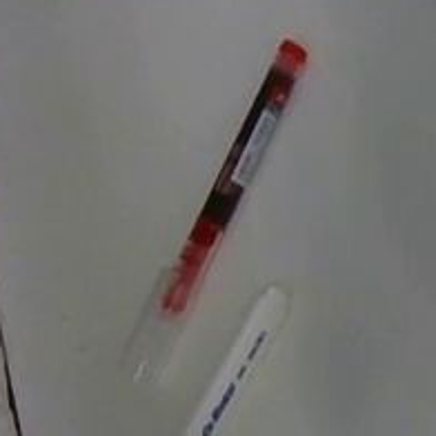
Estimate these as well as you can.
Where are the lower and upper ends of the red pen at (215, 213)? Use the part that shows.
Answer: (134, 379) and (299, 45)
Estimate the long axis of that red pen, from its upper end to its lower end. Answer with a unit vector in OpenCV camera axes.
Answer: x=-0.46, y=0.89, z=-0.08
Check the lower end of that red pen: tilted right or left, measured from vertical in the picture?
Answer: Left
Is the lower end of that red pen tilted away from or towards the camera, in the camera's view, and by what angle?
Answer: 5° towards
